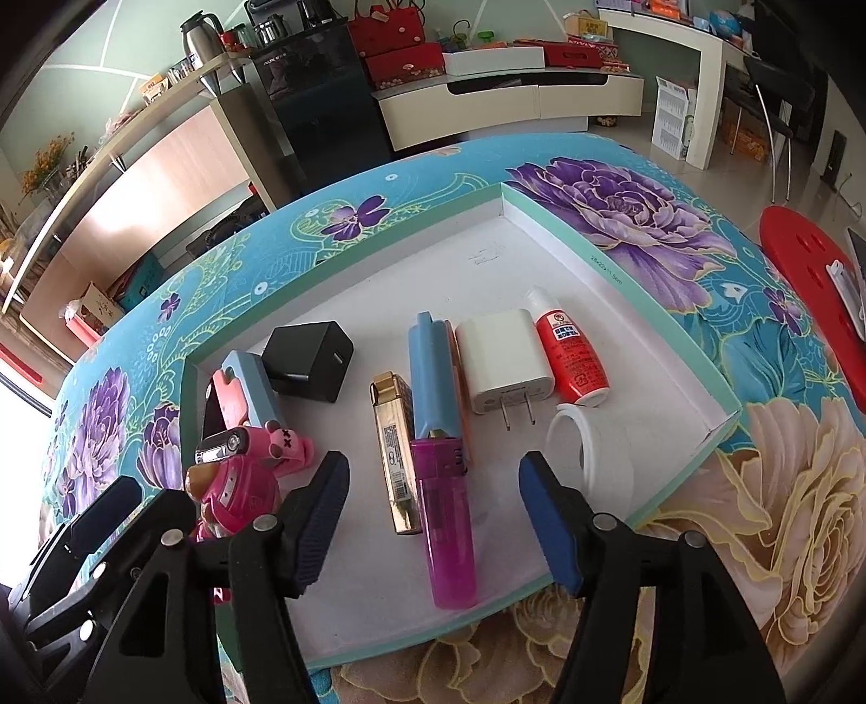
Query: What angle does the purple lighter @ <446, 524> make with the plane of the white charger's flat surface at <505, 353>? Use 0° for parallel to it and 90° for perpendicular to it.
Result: 28 deg
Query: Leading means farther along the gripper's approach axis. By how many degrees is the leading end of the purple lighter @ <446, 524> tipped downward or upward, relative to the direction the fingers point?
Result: up by 74 deg
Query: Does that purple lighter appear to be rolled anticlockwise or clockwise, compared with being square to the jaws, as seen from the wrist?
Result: anticlockwise
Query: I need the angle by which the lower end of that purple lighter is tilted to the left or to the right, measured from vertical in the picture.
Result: right by 8 deg
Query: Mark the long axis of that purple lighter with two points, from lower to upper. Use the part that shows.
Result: <458, 609> and <433, 437>
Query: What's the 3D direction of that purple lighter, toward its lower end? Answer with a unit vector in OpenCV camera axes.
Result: [0.14, 0.99, -0.08]
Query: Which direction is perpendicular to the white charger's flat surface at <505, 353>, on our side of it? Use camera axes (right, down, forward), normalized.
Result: [-0.19, -0.51, -0.84]
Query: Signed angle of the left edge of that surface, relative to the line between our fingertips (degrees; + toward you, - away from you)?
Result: -11
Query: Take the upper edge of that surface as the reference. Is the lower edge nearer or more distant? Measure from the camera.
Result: nearer
